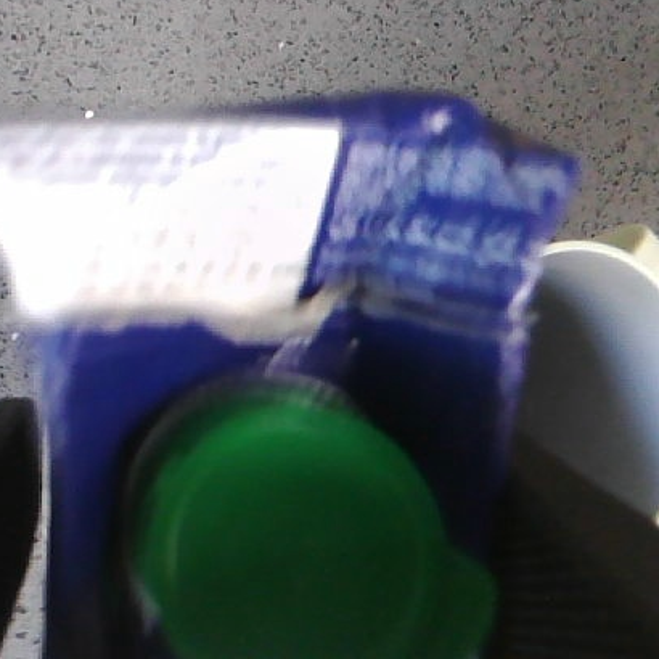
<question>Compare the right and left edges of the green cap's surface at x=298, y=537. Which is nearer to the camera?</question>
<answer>left</answer>
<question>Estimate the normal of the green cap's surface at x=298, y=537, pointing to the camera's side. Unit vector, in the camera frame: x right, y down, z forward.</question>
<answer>x=0.24, y=0.02, z=-0.97</answer>
